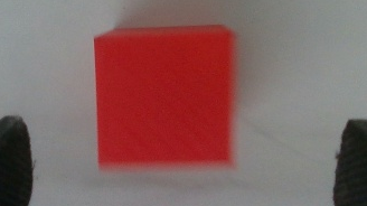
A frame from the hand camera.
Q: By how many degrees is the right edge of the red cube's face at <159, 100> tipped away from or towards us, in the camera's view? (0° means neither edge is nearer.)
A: away from us by 1°
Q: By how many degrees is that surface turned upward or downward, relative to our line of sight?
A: downward by 12°
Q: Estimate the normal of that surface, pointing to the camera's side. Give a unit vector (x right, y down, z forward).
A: x=0.06, y=0.22, z=-0.97
